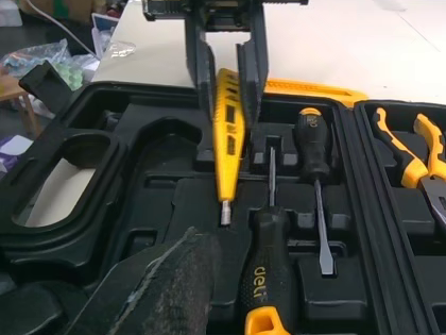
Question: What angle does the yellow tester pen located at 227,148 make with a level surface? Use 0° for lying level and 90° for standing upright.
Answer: 14 degrees

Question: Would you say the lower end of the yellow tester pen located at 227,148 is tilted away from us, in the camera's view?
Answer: no

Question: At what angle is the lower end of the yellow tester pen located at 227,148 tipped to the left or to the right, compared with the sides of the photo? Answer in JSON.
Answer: {"direction": "left", "degrees": 2}

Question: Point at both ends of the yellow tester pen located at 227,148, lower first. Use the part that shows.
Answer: 225,224 and 230,70

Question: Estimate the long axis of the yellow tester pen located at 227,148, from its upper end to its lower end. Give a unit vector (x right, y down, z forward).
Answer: [-0.04, 0.76, -0.65]

